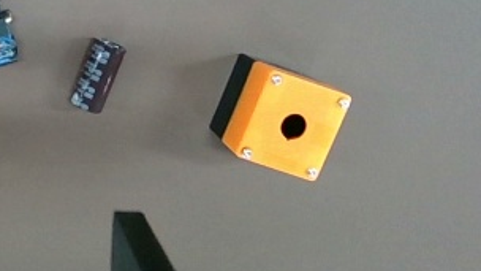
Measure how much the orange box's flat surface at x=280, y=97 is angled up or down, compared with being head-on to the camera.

Down by 16°.

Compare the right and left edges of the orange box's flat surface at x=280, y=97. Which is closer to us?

Left.

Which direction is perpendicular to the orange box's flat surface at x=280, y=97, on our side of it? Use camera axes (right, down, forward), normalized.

[0.35, 0.31, -0.88]

